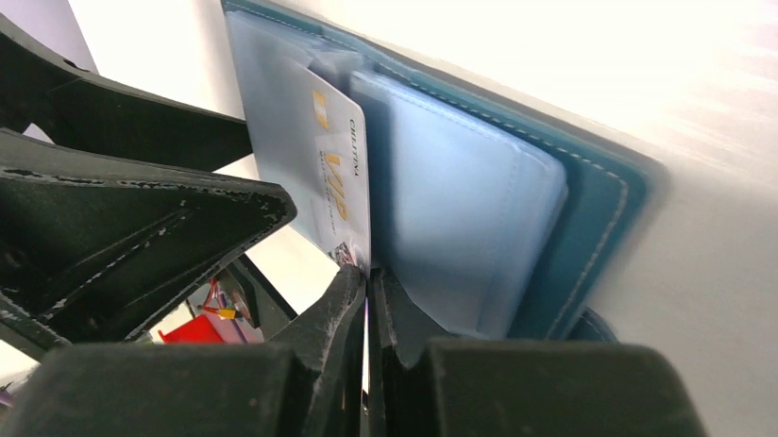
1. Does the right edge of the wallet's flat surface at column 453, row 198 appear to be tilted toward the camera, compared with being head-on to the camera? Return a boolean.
true
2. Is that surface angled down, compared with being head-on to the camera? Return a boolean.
true
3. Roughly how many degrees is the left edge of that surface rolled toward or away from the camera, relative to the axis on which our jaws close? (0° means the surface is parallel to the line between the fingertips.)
48° away
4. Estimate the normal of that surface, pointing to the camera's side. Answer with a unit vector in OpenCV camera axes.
x=-0.72, y=0.39, z=-0.58
